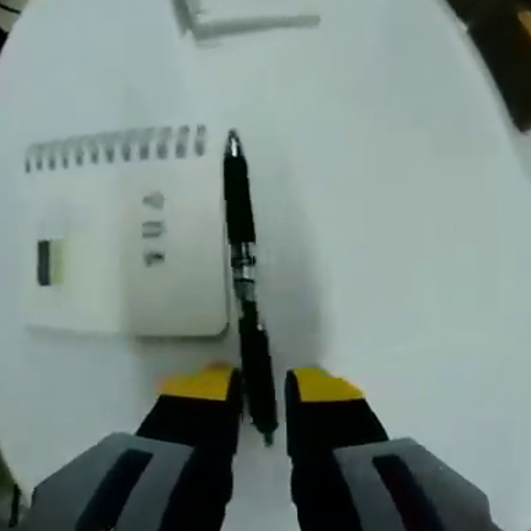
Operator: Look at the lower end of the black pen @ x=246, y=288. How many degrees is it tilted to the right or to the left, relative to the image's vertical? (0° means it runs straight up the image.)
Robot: right by 7°
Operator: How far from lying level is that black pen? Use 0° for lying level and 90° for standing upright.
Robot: 2°
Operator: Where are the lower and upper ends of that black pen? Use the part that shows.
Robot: x=267, y=444 and x=231, y=131
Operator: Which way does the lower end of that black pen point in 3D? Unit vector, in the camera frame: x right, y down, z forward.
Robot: [0.11, 0.99, 0.00]
